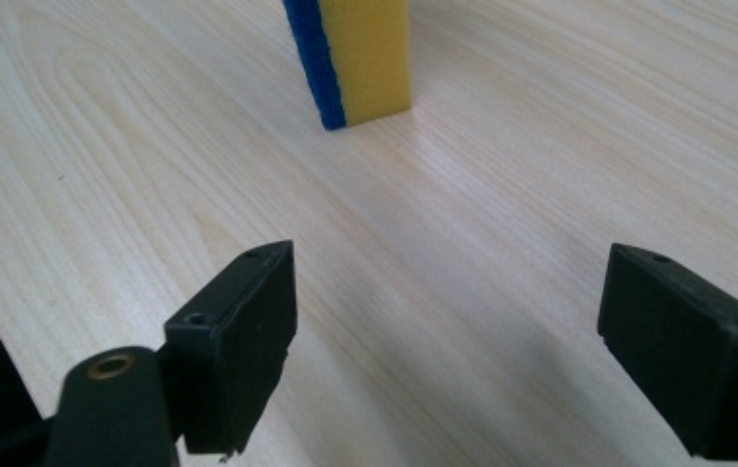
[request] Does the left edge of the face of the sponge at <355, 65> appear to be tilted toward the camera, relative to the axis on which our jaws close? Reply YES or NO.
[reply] YES
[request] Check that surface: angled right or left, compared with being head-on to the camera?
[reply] right
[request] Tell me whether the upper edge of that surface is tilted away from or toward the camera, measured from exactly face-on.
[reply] toward
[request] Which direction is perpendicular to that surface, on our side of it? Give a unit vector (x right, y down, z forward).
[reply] (0.28, 0.86, -0.44)
